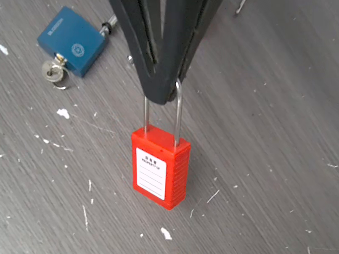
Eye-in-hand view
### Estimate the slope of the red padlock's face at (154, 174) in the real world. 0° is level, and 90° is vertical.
61 degrees

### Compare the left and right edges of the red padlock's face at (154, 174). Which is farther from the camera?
the left edge

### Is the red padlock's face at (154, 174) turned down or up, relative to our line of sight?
down

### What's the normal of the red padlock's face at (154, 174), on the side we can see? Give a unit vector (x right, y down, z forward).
x=-0.55, y=0.33, z=-0.77

